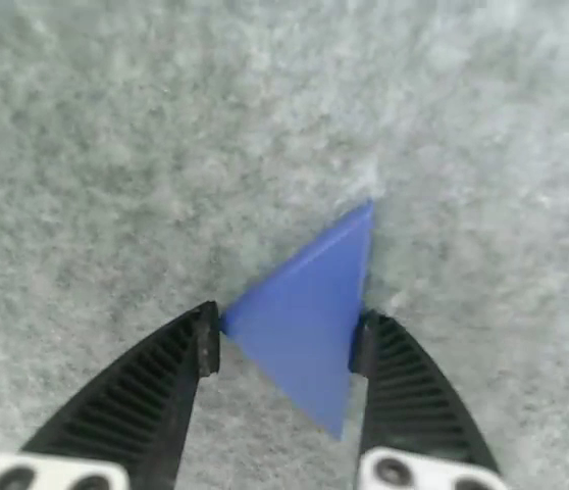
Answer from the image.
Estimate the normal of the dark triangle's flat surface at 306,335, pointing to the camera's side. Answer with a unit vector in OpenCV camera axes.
x=-0.04, y=0.43, z=-0.90
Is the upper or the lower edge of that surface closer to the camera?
the upper edge
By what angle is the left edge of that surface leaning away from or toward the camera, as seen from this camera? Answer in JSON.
{"direction": "none", "degrees": 0}
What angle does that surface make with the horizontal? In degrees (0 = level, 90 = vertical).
2°
